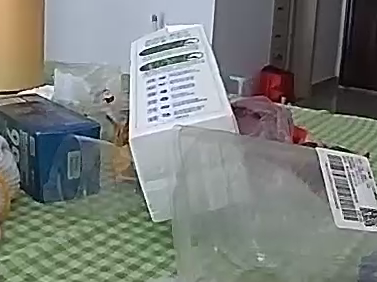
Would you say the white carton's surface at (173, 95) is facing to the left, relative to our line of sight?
Yes

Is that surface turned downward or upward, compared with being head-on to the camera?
Upward

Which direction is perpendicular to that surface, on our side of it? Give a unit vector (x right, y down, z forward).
[-0.22, -0.85, -0.47]

